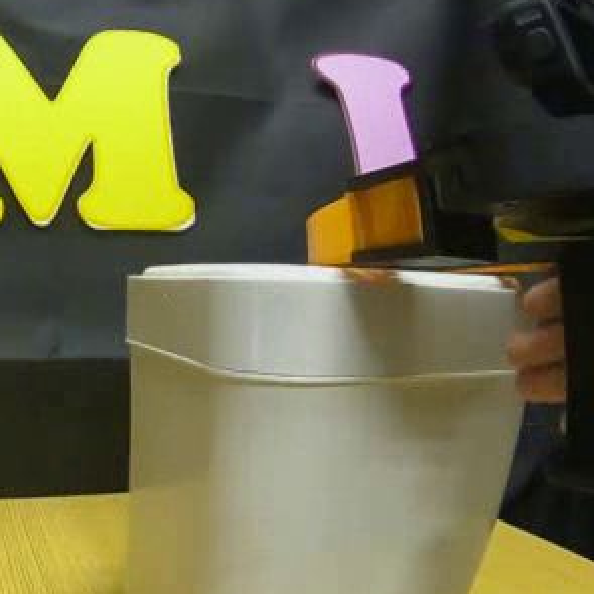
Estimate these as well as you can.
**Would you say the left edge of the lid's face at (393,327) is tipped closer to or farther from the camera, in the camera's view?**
Closer

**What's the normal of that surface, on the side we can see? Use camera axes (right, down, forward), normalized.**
(0.48, 0.03, -0.88)

